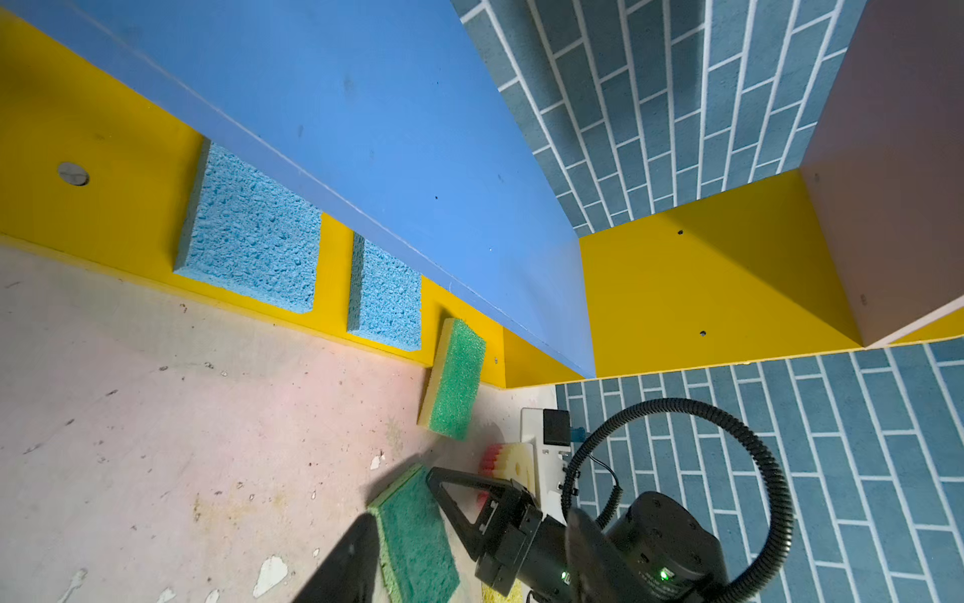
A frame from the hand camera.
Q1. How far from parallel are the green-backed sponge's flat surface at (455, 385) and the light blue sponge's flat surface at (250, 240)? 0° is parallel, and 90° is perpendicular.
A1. 7°

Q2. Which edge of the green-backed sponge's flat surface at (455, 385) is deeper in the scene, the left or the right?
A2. right

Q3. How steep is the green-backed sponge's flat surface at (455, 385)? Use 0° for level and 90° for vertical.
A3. 7°

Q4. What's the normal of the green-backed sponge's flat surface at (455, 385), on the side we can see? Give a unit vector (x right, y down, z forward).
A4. (0.85, -0.10, -0.51)

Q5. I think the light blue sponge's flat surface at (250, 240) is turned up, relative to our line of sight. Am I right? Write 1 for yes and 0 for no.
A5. 1

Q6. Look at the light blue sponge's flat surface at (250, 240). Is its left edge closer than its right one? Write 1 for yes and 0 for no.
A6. 1

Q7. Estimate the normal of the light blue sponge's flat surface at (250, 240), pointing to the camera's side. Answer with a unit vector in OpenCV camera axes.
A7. (0.86, -0.21, -0.46)

